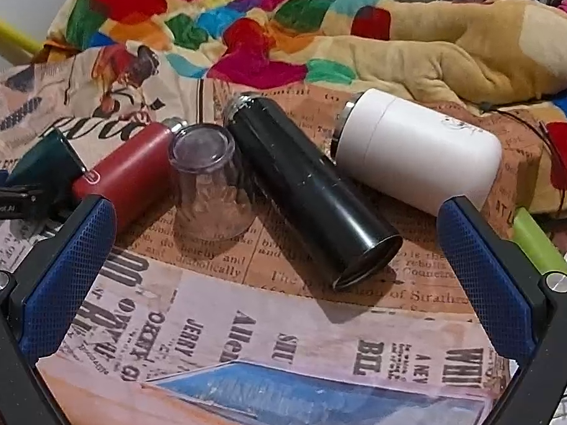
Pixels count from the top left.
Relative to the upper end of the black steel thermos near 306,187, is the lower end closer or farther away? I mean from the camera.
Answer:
closer
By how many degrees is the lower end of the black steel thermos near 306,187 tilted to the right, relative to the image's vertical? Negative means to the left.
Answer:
38
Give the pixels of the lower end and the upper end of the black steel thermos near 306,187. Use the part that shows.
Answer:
375,275 and 238,98
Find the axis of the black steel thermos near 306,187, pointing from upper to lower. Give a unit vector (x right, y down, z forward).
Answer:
[0.48, 0.71, -0.51]
